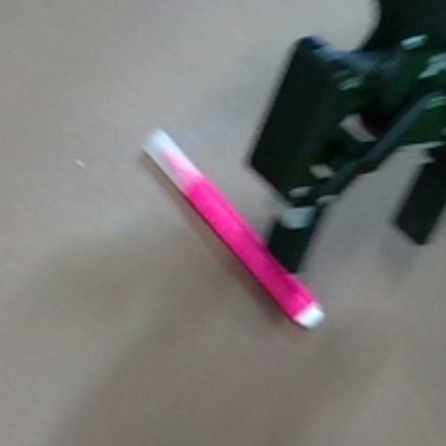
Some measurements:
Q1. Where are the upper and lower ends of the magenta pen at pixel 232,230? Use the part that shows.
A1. 148,135 and 317,326

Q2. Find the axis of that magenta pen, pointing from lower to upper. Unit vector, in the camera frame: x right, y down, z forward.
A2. (-0.64, -0.73, 0.26)

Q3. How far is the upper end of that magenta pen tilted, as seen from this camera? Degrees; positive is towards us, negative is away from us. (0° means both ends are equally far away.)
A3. -14

